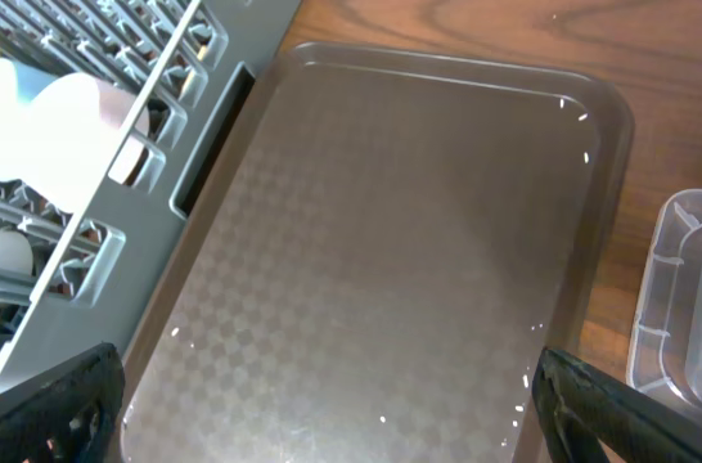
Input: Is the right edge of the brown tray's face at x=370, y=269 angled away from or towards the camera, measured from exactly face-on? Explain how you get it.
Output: Normal (right, down, forward): [-0.24, -0.31, -0.92]
Result: Towards
